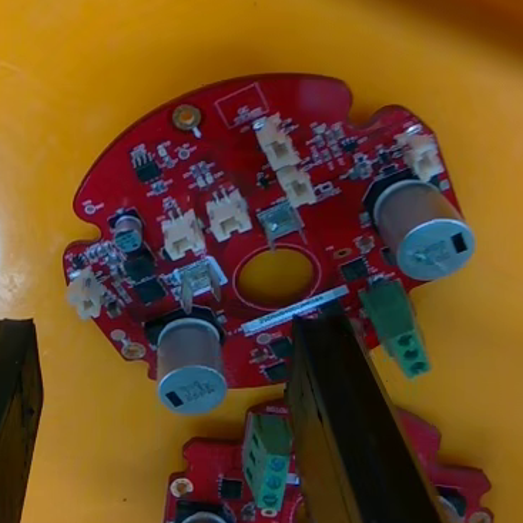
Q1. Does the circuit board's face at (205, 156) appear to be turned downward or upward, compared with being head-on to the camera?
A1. down

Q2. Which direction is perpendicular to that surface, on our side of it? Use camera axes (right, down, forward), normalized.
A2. x=0.17, y=0.66, z=-0.73

